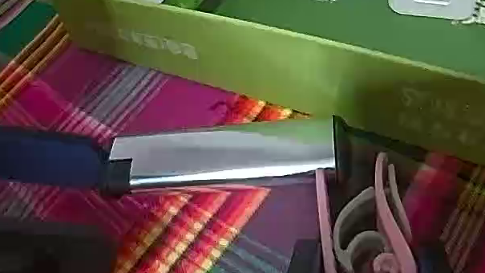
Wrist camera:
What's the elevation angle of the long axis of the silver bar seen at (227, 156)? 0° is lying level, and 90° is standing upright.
1°
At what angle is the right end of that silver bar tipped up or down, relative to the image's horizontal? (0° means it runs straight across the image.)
5° up
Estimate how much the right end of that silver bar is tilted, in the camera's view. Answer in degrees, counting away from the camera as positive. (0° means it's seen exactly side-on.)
-15
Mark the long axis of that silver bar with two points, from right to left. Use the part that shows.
(345, 146) and (110, 166)
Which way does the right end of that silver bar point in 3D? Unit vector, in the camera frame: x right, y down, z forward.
(0.97, -0.09, -0.21)
